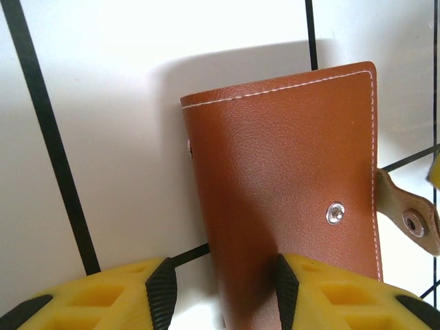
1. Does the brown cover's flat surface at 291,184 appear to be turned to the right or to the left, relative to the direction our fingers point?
right
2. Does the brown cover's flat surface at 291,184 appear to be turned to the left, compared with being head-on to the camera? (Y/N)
N
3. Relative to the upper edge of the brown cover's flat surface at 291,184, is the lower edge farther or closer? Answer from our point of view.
farther
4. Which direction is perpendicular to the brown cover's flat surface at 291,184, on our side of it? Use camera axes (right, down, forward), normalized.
x=0.41, y=0.17, z=-0.90
